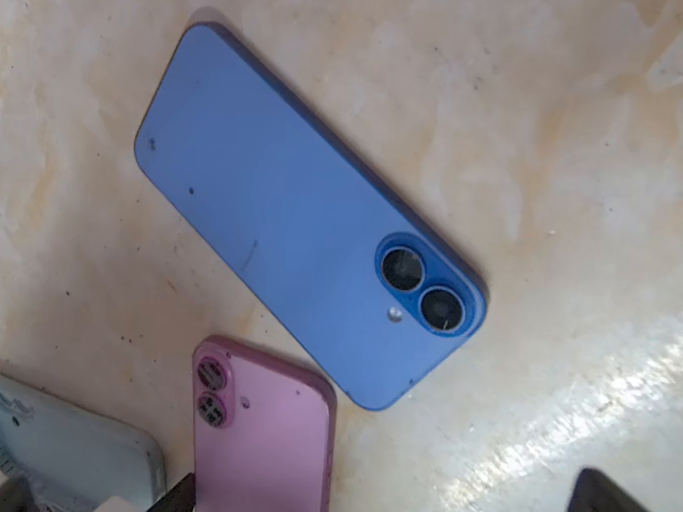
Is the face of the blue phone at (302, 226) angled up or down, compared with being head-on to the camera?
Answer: Down
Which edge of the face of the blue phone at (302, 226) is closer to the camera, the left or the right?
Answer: The right edge
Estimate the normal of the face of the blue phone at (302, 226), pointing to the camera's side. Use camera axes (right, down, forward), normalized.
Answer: [-0.42, 0.36, -0.83]
